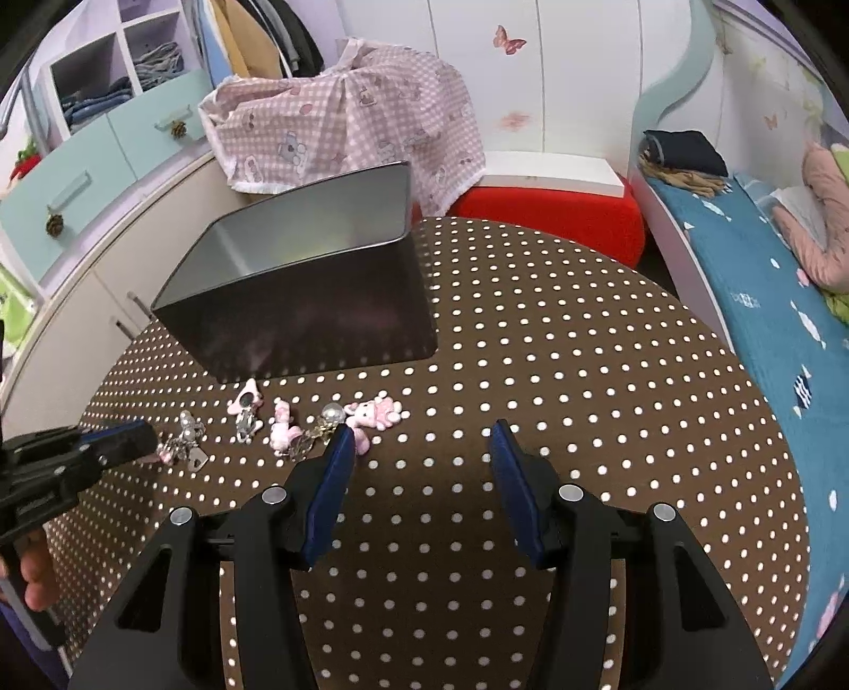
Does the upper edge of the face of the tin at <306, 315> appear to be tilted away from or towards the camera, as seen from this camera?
Towards the camera
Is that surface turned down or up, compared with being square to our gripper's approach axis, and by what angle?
Down by 37 degrees
